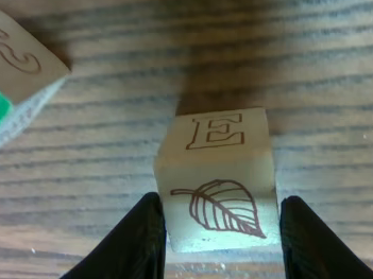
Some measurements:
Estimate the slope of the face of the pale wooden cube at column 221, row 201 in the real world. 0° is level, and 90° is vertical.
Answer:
3°
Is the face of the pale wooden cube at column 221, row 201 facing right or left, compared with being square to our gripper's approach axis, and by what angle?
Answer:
right by 1°
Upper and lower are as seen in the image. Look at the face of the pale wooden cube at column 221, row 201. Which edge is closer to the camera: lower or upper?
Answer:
upper
